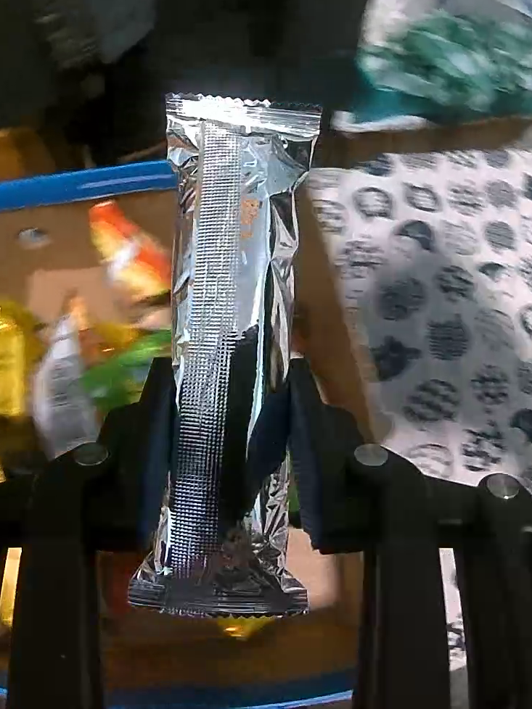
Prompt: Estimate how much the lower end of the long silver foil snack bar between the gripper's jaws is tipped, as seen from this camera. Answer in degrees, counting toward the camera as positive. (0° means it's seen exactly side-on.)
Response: 12

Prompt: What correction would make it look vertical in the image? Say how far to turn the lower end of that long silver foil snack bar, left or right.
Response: turn it right by 3 degrees

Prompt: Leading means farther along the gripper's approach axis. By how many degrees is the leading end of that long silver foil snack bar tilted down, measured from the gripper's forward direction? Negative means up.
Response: -53

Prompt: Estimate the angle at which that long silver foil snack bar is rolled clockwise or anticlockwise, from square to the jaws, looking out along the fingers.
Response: clockwise by 4 degrees

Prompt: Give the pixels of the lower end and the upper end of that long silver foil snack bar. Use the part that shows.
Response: (215, 616) and (244, 96)

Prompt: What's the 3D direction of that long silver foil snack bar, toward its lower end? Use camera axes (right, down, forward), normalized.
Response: (-0.03, 0.99, -0.15)

